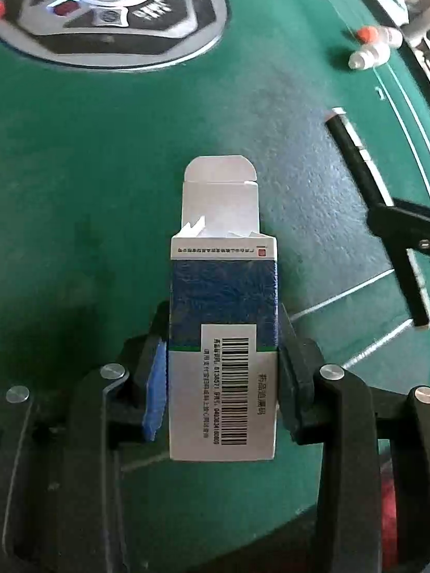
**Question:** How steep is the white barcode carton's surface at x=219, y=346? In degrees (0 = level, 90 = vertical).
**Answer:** 24 deg.

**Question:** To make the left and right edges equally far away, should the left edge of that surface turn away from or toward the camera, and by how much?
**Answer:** Turn it 1 deg toward the camera.

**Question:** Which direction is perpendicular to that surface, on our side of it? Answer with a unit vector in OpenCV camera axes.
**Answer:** [-0.03, -0.08, -1.00]

